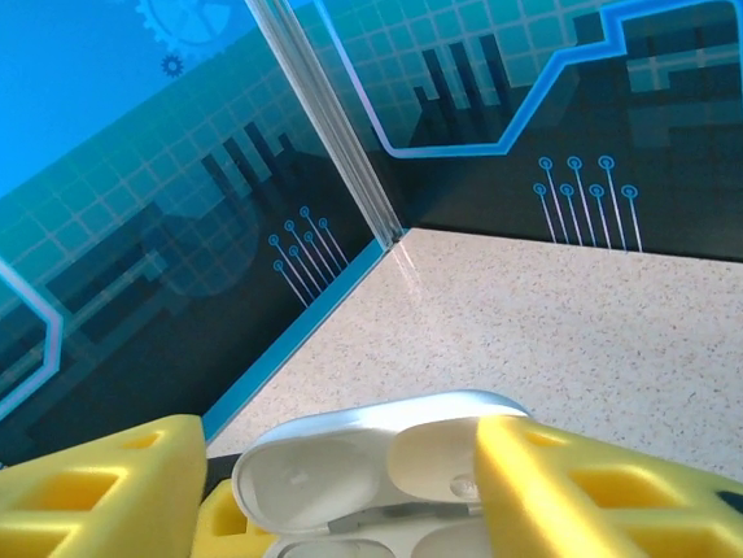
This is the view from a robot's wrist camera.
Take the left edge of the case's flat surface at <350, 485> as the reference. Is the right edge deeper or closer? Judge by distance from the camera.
closer

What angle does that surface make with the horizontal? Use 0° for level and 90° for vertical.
69 degrees

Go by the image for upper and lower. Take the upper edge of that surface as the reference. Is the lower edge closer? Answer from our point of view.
no

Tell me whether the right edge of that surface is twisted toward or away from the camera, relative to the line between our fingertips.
toward

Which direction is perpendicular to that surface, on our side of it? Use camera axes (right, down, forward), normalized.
x=-0.16, y=0.29, z=-0.94

